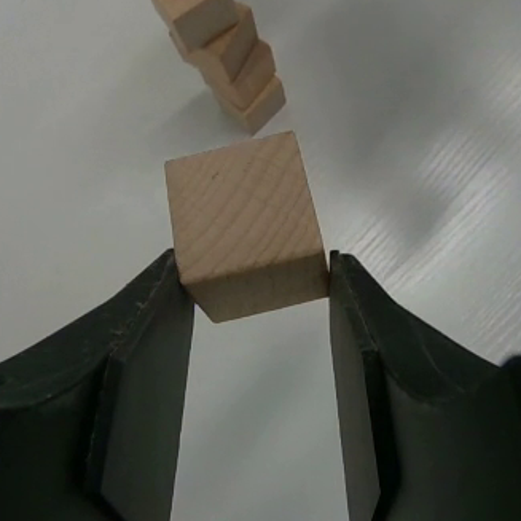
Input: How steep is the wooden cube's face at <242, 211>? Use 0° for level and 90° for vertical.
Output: 12°.
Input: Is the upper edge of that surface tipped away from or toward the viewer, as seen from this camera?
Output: Away from the viewer.
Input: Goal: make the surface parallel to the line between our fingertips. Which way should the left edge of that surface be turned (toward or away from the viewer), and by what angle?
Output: Turn it 6° toward the viewer.
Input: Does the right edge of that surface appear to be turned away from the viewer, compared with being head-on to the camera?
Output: No.
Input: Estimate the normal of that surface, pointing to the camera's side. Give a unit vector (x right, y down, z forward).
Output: (-0.15, -0.37, -0.92)
